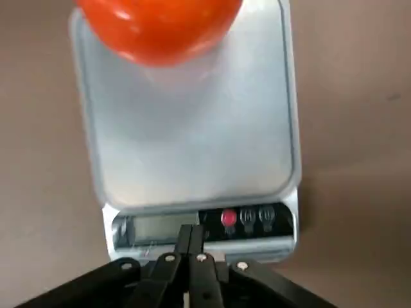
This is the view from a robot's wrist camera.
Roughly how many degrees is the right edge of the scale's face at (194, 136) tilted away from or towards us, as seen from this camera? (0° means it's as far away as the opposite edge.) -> 3 deg towards us
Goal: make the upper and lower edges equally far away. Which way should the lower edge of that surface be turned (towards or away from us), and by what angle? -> turn it 1 deg towards us
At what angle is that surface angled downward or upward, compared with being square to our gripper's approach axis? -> 1 deg upward
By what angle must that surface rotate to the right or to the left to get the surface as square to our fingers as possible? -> turn it 1 deg to the left
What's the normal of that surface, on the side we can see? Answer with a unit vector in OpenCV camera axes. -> (-0.01, 0.09, -1.00)
